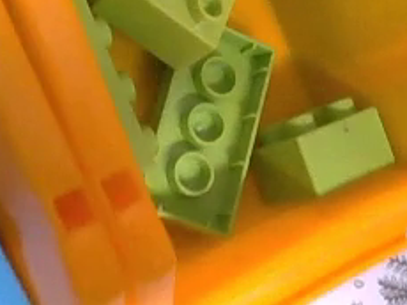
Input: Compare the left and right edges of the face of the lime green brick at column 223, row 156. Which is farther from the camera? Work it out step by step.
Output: Normal (right, down, forward): [0.39, -0.23, -0.89]
Result: right
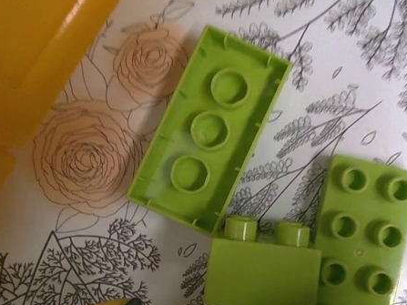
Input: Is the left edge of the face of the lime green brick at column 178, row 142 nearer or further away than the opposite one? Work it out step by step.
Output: Normal (right, down, forward): [-0.19, -0.12, -0.97]
Result: further away
